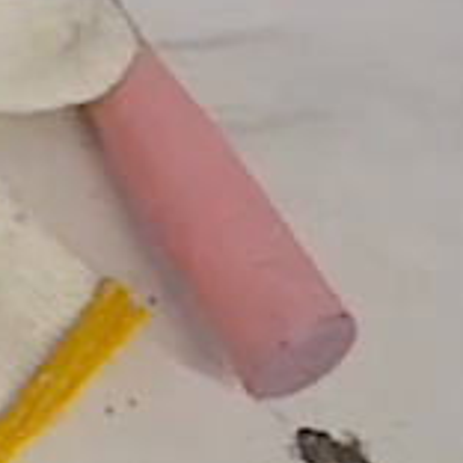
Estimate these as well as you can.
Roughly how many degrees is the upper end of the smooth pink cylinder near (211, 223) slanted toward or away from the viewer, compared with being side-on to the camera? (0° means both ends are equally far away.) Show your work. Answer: Ends: upper (110, 69); lower (314, 380)
Axis, lower to upper (right, down, forward): [-0.50, -0.74, 0.46]
Result: away by 28°
